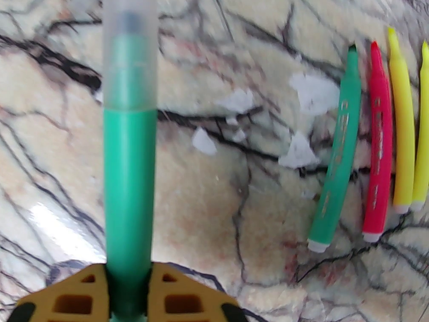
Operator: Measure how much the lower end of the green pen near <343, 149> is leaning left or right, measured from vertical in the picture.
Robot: 10° left
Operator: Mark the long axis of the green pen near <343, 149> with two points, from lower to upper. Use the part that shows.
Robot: <315, 251> and <350, 44>
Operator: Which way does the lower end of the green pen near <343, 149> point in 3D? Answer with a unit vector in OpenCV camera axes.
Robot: [-0.27, 0.96, -0.05]
